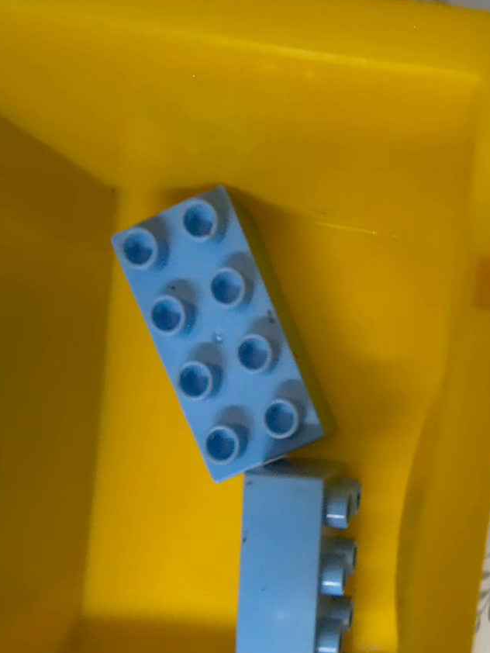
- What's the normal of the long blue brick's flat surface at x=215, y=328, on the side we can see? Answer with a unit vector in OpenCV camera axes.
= (-0.34, -0.08, -0.94)
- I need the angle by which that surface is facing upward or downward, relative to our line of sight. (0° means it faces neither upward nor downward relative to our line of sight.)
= Up by 5 degrees
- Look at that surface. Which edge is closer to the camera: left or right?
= Right
